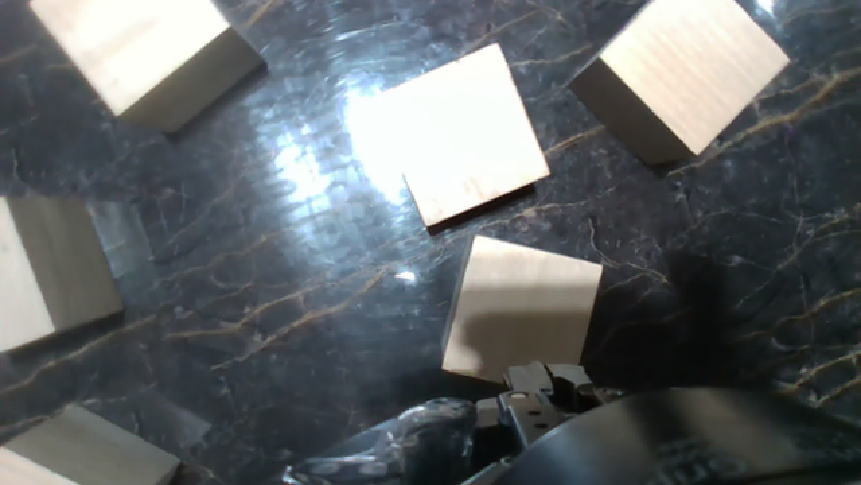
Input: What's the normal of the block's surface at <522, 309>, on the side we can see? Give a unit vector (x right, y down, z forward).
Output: x=-0.05, y=-0.01, z=-1.00
